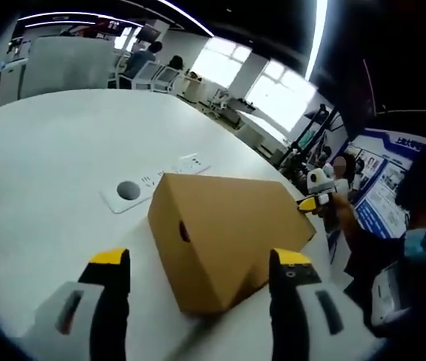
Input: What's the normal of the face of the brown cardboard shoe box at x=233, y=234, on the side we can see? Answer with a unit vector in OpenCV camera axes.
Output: [0.48, -0.69, -0.54]
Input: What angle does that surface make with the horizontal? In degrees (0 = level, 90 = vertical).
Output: 2°
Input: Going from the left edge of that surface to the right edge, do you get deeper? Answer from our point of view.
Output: yep
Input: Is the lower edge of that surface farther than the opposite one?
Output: nope
